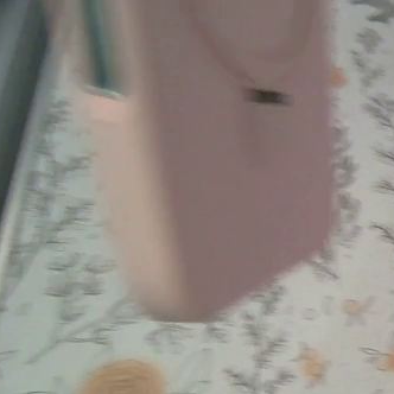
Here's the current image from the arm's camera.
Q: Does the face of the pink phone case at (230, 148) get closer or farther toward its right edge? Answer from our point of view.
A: Farther
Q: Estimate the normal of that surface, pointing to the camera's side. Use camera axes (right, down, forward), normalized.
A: [0.77, 0.05, -0.63]
